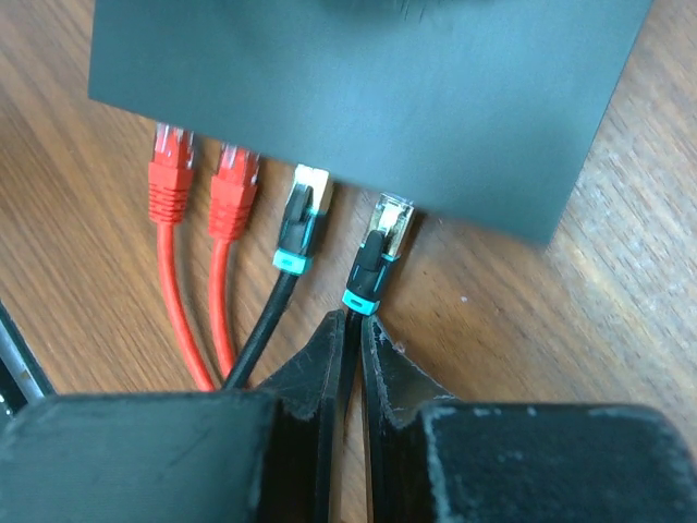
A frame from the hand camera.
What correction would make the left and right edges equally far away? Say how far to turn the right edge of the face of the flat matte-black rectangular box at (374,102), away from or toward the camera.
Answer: Turn it away from the camera by 16°.
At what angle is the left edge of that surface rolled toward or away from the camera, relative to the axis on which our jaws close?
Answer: Away by 17°.
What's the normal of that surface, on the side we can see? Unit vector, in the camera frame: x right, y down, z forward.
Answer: x=-0.32, y=0.18, z=-0.93
